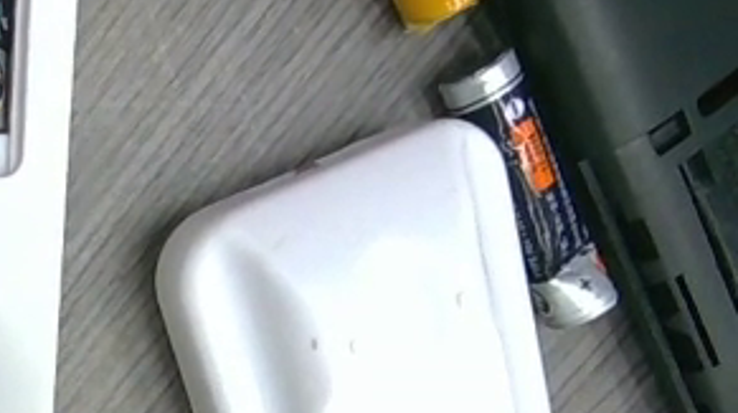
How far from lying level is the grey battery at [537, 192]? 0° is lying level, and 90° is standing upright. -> 2 degrees
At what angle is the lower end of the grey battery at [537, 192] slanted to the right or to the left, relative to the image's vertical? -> to the right by 21 degrees
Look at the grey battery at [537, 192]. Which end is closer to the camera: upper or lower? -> the upper end
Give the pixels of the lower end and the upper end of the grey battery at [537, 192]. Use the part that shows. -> [586, 322] and [487, 60]
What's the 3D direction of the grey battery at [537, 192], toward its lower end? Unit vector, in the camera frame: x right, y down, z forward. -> (0.41, 0.85, 0.32)
